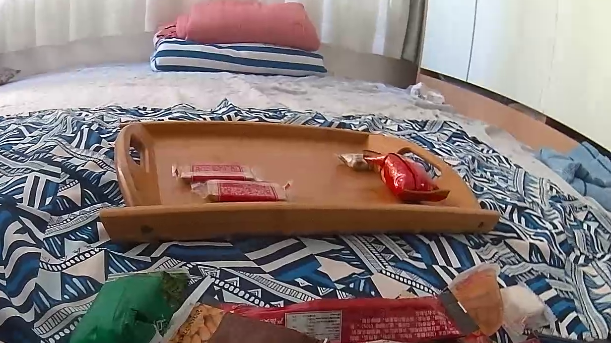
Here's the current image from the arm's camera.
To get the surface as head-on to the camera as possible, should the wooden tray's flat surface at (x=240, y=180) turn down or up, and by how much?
Turn it 70° down.
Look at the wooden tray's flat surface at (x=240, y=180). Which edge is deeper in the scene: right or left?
Right.
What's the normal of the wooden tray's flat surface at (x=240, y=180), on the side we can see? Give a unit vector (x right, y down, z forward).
[0.17, -0.94, -0.30]
